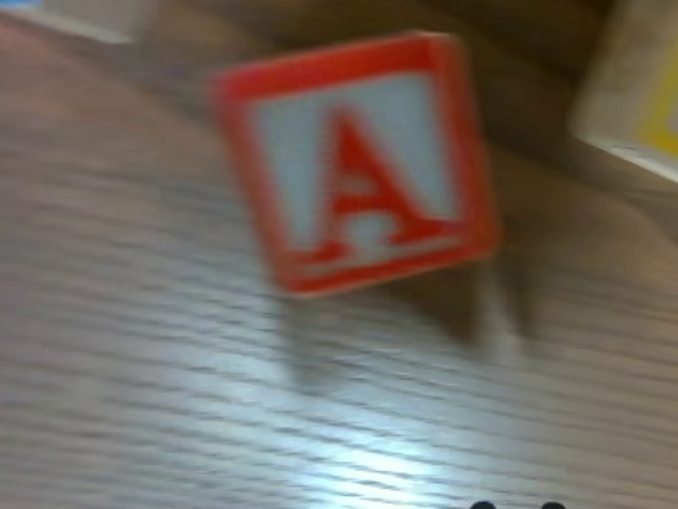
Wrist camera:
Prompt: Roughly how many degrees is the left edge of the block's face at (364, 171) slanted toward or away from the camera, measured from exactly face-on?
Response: away by 3 degrees

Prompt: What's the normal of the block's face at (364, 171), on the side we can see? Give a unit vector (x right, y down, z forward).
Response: x=-0.08, y=0.21, z=-0.97

